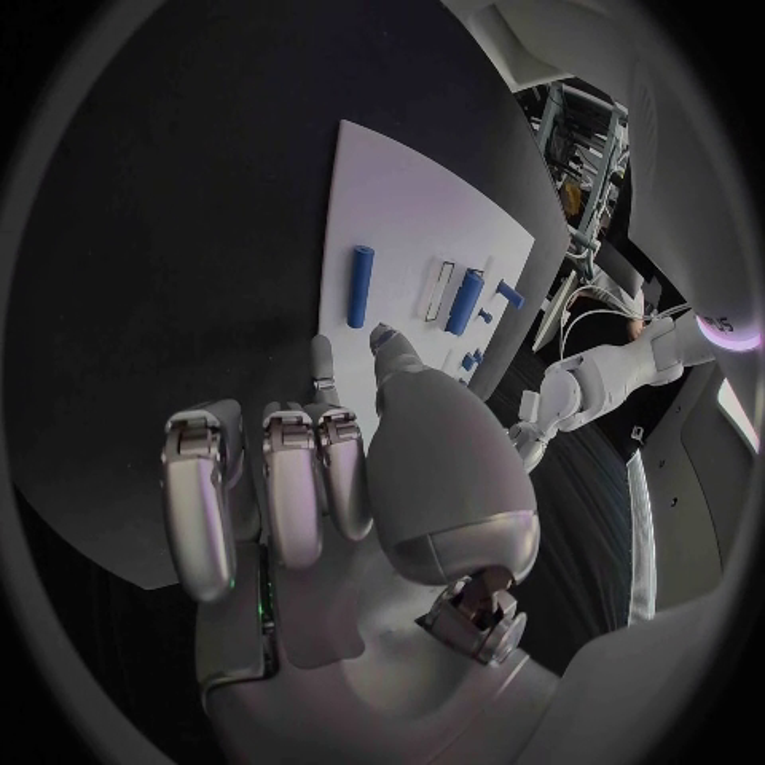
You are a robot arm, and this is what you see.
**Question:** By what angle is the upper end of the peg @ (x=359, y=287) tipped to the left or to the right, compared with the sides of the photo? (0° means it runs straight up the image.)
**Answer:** right by 7 deg

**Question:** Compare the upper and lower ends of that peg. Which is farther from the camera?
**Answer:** lower

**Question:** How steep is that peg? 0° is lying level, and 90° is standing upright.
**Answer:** 1 deg

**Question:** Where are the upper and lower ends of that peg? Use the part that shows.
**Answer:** (x=364, y=245) and (x=354, y=328)

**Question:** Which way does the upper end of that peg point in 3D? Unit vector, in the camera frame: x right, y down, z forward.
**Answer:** [0.20, -0.73, -0.65]

